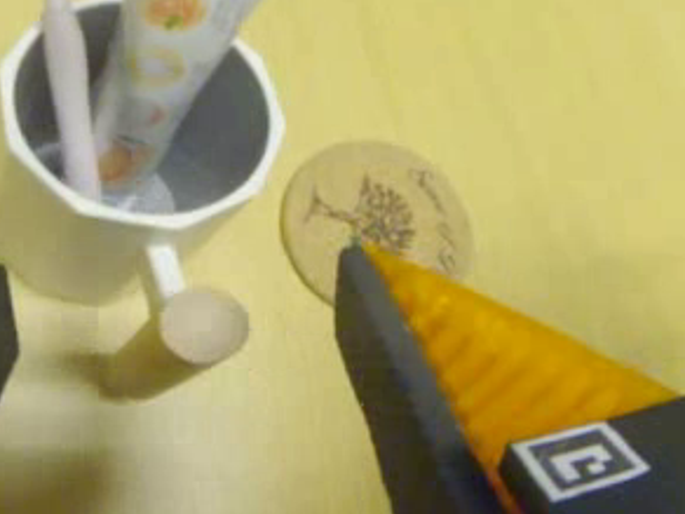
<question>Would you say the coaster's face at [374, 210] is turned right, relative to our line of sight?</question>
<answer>Yes.</answer>
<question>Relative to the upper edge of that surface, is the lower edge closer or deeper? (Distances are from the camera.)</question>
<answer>Closer.</answer>
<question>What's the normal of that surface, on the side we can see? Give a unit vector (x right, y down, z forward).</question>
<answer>[0.46, -0.32, -0.83]</answer>
